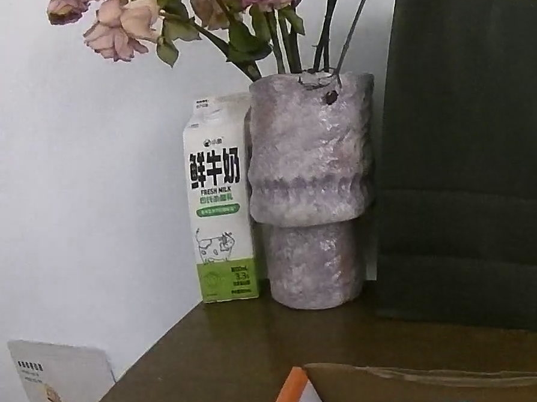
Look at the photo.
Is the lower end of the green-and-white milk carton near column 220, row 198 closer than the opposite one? No
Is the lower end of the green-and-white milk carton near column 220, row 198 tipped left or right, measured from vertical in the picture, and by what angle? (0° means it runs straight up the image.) 3 deg right
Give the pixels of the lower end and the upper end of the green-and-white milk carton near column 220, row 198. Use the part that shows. column 230, row 301 and column 219, row 96
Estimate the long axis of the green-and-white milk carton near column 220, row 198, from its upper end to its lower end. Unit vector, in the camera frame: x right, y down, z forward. x=0.07, y=0.99, z=0.15
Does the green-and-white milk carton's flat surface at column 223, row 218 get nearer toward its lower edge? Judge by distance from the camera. No
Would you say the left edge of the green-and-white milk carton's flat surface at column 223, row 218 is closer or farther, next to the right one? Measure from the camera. Farther
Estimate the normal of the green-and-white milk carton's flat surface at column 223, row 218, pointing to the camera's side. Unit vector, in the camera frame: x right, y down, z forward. x=-0.19, y=0.17, z=-0.97
